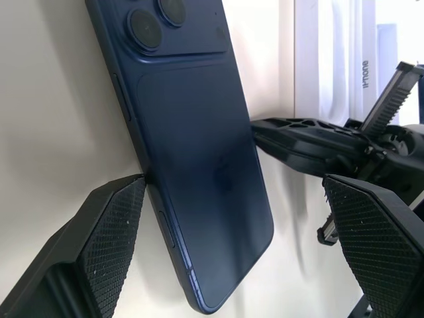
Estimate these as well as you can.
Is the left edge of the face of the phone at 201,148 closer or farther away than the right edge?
Closer.

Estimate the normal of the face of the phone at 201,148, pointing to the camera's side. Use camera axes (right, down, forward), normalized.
(0.75, -0.02, -0.66)

